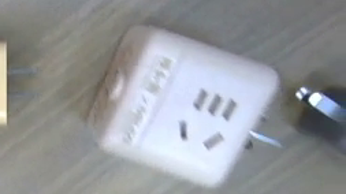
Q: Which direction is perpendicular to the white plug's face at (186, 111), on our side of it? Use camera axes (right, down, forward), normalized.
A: (0.19, 0.16, -0.97)
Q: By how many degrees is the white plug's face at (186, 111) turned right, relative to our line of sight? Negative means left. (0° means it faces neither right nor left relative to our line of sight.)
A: 12
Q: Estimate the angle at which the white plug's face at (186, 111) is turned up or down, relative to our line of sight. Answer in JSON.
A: {"direction": "down", "degrees": 11}
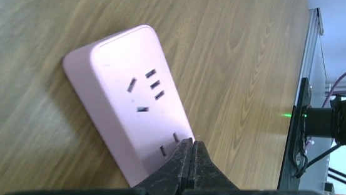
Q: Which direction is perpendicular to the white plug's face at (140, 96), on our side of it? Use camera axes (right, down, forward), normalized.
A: (0.76, -0.02, -0.65)
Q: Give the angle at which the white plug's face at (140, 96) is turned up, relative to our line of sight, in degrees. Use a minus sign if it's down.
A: 2
